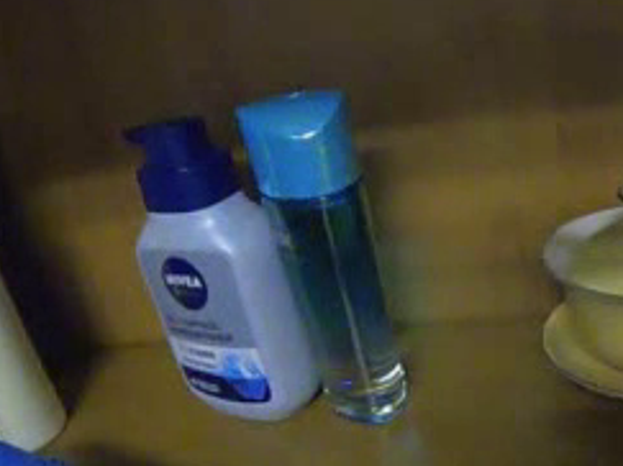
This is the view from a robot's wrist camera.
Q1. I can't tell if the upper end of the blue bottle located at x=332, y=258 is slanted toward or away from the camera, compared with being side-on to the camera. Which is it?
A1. toward

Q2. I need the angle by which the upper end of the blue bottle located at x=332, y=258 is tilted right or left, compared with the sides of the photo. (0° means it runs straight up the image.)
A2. 15 deg left

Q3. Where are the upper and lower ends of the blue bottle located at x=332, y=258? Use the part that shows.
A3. x=291, y=94 and x=378, y=423

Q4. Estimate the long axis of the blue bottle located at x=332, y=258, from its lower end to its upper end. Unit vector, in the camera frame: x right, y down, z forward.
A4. x=-0.22, y=-0.89, z=-0.40

